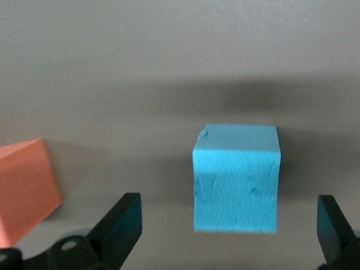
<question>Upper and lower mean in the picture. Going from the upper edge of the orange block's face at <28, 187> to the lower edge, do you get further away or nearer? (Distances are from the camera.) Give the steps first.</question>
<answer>Normal (right, down, forward): (0.94, -0.17, -0.29)
Result: Nearer.</answer>
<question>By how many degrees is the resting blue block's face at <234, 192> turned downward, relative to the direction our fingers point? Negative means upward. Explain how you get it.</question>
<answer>Normal (right, down, forward): (-0.20, 0.29, -0.94)
Fingers: (0.22, -0.24, 0.95)
Result: 3</answer>
